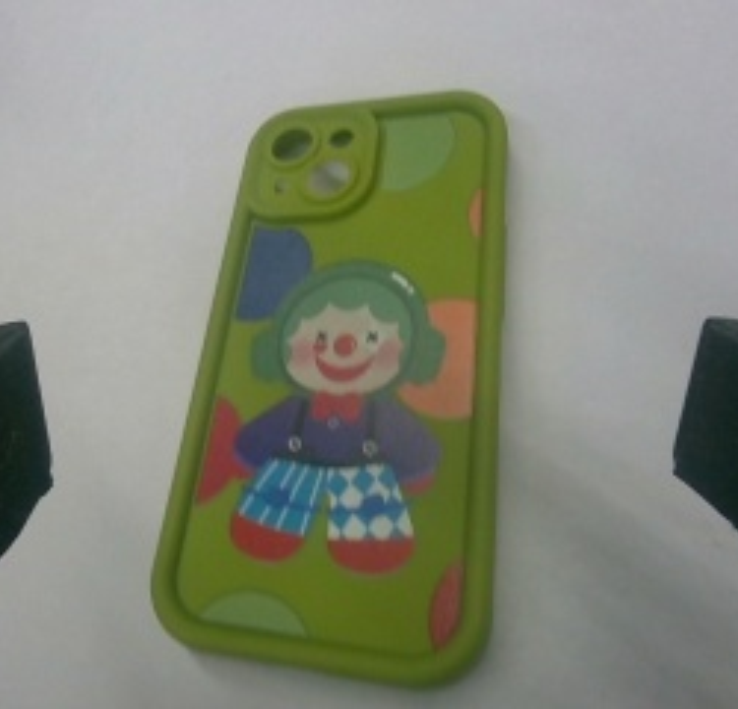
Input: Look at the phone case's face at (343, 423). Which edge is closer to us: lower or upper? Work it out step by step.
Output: Normal (right, down, forward): x=-0.21, y=-0.41, z=-0.89
Result: lower
